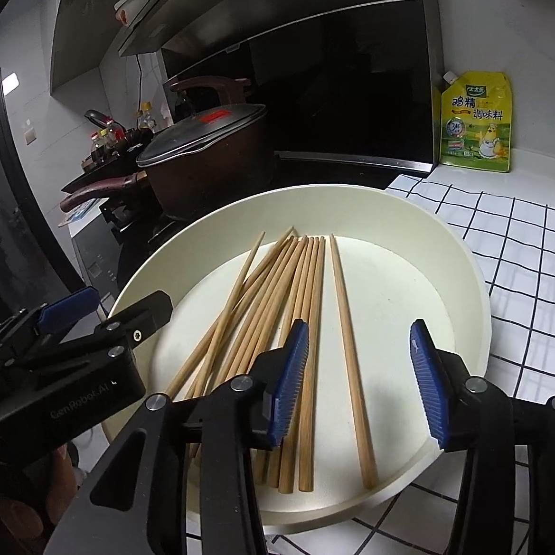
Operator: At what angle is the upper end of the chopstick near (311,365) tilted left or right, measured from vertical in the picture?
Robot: Right by 4 degrees
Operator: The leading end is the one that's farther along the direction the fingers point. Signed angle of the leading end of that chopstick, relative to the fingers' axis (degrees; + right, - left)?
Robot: -2
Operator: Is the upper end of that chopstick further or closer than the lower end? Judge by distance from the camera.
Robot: Further
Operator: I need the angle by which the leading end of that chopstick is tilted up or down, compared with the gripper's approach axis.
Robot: Up by 26 degrees
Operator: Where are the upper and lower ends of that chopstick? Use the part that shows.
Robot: (323,238) and (304,491)
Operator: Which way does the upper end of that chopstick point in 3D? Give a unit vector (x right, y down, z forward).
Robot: x=0.18, y=-0.70, z=0.69
